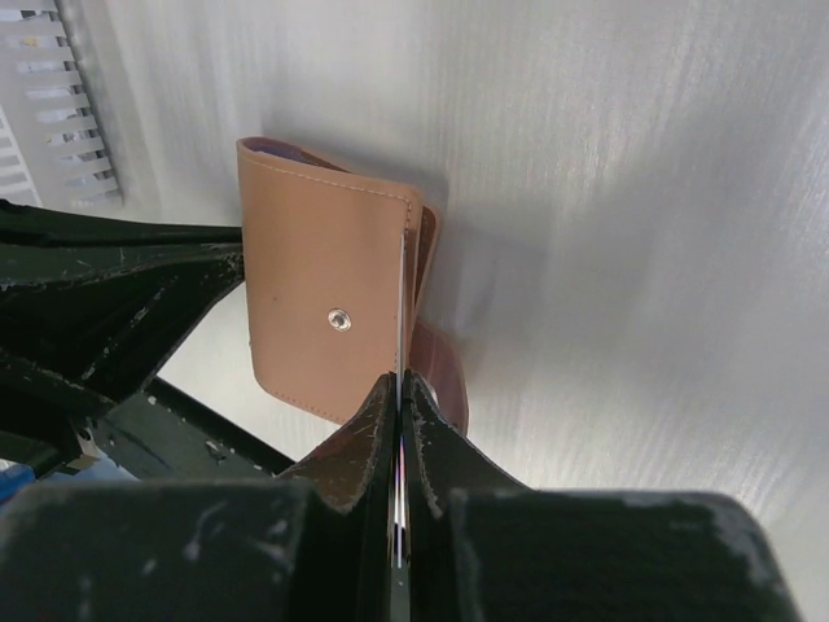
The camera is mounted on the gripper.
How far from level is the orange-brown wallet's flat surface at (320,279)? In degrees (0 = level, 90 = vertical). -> 8°
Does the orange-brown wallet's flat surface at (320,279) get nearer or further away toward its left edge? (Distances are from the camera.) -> further away
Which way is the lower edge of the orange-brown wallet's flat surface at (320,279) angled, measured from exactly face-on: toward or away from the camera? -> away from the camera
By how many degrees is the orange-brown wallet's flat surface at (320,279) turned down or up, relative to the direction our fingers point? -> 21° up
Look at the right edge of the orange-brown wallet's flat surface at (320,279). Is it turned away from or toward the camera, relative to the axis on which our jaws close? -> toward the camera
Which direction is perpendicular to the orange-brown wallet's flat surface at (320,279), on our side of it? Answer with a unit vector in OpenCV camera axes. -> x=-0.43, y=0.43, z=-0.80
